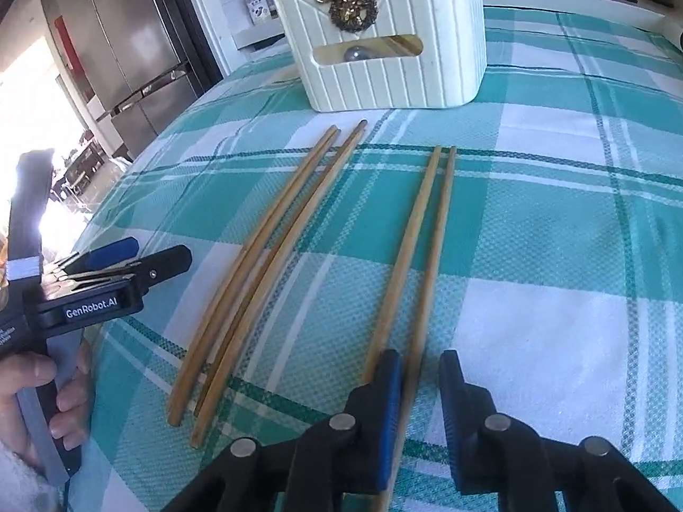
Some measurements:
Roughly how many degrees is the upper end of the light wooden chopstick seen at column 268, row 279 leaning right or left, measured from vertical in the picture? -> Right by 28°
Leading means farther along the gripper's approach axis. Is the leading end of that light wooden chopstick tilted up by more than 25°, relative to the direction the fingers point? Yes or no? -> Yes
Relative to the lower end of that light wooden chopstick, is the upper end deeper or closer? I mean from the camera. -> Deeper
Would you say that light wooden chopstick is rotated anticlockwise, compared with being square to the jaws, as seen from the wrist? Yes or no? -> No
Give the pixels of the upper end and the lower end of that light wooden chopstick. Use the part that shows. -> column 368, row 122 and column 195, row 447
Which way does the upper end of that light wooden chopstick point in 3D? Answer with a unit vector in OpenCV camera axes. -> x=0.39, y=-0.80, z=0.46
